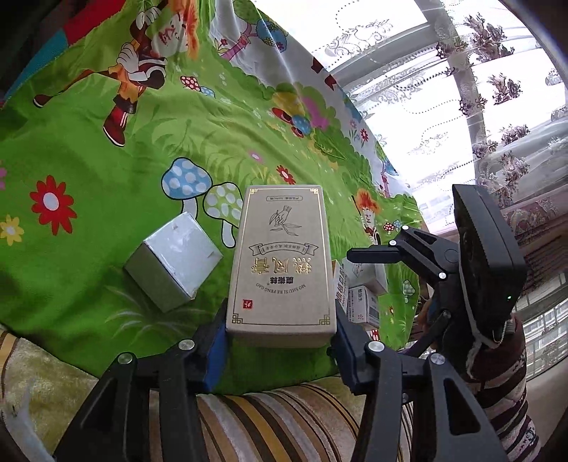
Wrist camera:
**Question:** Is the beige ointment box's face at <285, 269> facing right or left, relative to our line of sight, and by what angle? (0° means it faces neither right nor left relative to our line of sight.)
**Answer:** 1 degree left.

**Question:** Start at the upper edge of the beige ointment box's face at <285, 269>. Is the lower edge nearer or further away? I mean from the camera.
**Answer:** Nearer.

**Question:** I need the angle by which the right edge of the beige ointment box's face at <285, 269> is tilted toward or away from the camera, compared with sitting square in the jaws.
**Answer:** 3 degrees toward.

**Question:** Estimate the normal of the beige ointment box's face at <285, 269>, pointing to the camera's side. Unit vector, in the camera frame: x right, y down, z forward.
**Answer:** x=-0.02, y=-0.59, z=-0.80

